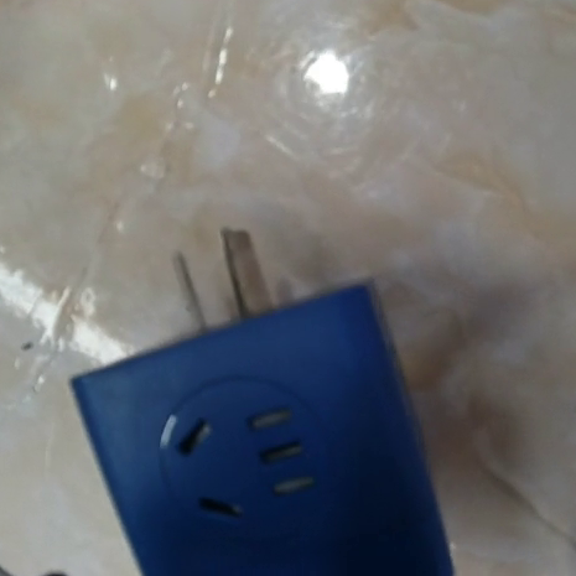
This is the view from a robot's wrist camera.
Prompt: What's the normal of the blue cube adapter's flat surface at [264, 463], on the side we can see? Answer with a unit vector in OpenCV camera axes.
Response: x=-0.11, y=0.05, z=-0.99

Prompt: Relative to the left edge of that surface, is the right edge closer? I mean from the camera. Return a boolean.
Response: True

